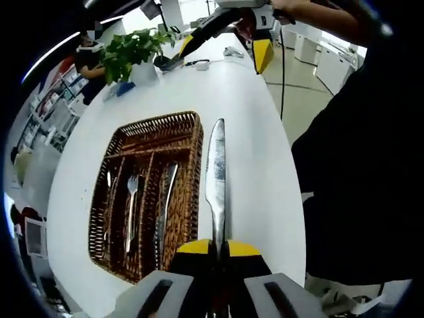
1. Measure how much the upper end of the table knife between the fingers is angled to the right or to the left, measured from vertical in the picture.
To the left by 1 deg
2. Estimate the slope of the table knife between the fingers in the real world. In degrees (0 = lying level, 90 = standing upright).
2 deg
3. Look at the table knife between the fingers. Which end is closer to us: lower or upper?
The lower end
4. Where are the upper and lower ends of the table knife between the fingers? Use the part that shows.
(215, 118) and (219, 261)
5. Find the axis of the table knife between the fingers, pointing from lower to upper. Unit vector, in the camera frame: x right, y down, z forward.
(0.00, -0.88, 0.48)
